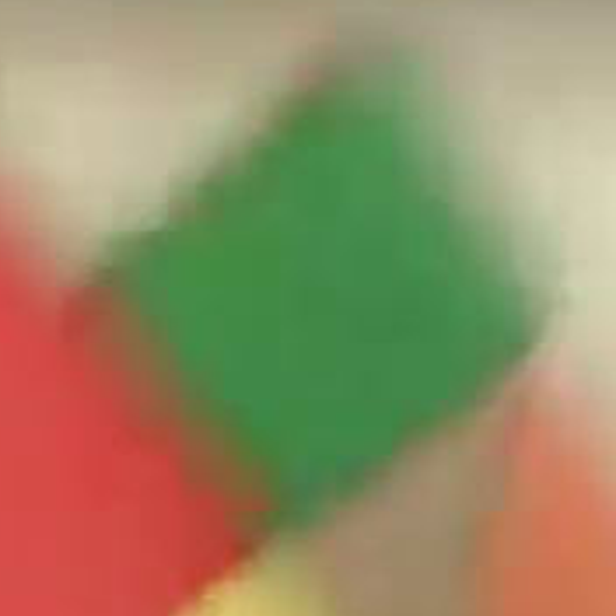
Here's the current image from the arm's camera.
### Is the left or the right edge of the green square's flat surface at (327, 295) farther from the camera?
right

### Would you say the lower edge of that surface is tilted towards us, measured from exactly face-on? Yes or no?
no

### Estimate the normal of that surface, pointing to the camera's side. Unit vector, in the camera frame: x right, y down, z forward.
(0.41, 0.19, -0.89)

